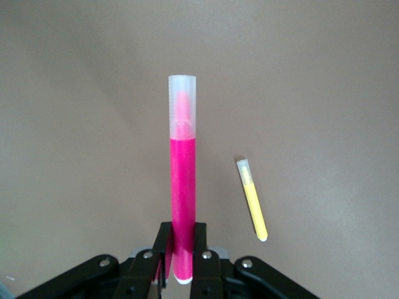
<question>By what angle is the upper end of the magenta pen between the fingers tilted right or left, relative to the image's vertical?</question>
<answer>left by 1°</answer>
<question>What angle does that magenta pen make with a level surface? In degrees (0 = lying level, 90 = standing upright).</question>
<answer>2°</answer>
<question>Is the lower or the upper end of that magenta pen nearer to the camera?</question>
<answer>upper</answer>
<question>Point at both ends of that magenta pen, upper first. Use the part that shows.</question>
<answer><181, 75> and <184, 283></answer>
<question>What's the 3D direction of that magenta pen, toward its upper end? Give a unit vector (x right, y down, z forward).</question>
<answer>(0.01, -0.98, -0.22)</answer>
